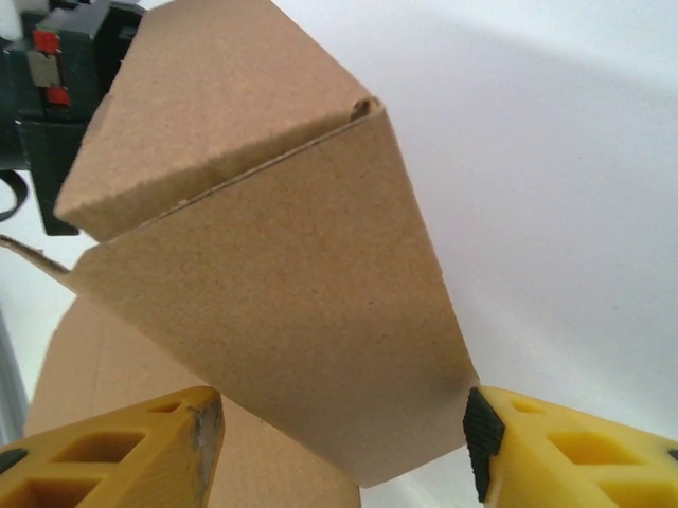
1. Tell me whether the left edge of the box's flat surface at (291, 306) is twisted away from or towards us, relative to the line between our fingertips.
Towards us.
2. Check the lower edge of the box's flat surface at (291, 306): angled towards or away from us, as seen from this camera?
Away from us.
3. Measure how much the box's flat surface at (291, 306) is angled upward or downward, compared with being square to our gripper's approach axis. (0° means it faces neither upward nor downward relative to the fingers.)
15 degrees downward.
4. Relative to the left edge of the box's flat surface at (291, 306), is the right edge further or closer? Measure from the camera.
Further.
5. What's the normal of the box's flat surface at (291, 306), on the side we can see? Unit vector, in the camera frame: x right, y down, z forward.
x=0.18, y=0.64, z=-0.75
